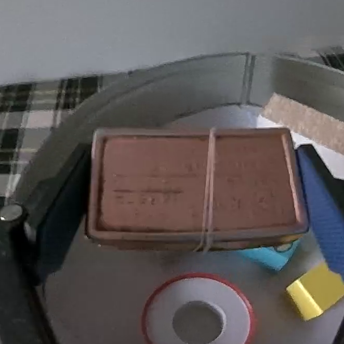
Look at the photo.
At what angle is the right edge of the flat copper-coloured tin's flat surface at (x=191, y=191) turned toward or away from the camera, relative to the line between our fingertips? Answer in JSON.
{"direction": "away", "degrees": 1}
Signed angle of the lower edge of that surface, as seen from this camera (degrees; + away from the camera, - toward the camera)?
-18
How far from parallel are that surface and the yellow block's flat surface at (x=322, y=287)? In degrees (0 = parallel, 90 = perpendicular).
9 degrees
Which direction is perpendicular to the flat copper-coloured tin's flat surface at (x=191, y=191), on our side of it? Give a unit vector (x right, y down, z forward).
(-0.03, -0.36, -0.93)
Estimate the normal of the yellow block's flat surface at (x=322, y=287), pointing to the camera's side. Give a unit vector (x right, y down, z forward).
(-0.03, -0.50, -0.87)
